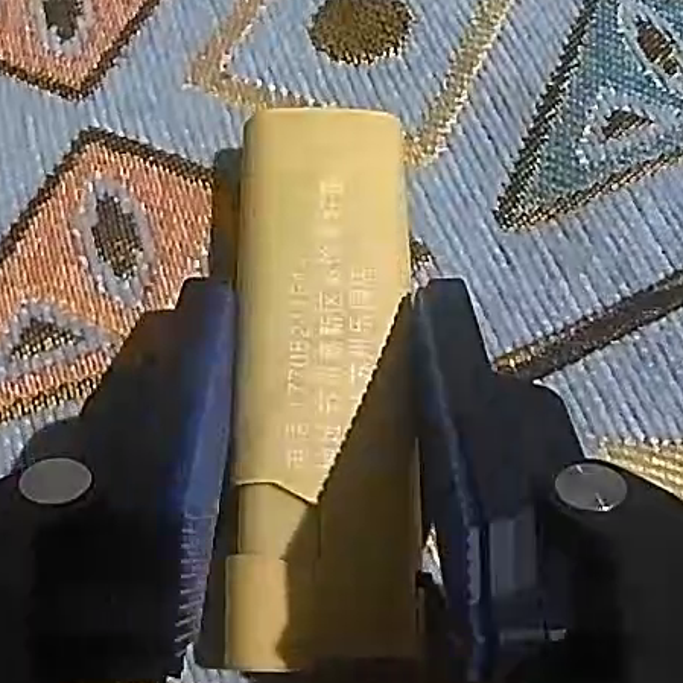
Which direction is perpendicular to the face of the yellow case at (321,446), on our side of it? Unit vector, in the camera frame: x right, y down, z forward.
[0.10, -0.29, -0.95]
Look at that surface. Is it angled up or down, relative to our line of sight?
up
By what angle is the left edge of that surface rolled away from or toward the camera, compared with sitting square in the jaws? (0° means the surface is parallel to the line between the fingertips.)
3° toward
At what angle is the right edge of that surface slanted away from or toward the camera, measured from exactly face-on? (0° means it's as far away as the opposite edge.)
5° away
